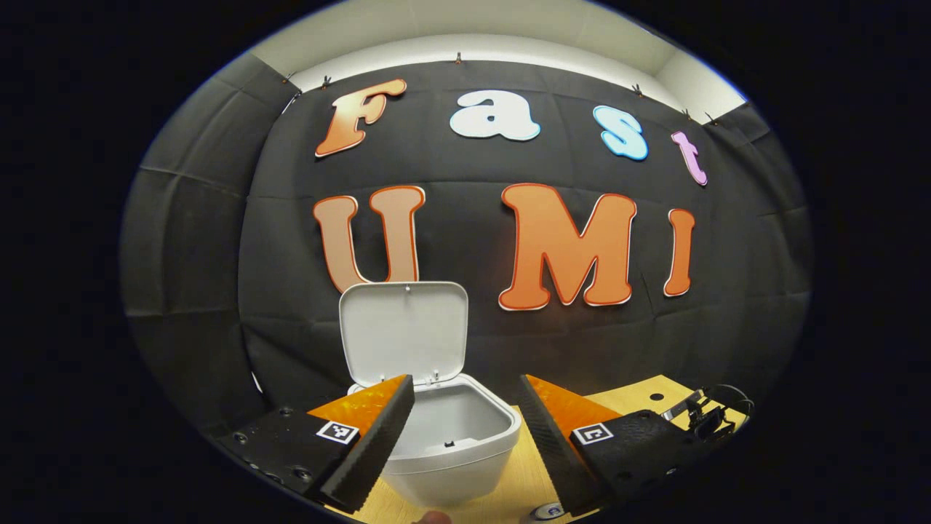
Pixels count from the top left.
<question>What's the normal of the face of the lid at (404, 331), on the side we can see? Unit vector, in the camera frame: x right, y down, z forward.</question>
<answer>[0.44, 0.10, -0.89]</answer>
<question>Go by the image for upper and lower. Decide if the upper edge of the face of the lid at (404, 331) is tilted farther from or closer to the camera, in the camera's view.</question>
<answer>closer</answer>
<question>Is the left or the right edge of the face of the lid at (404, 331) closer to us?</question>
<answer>left</answer>
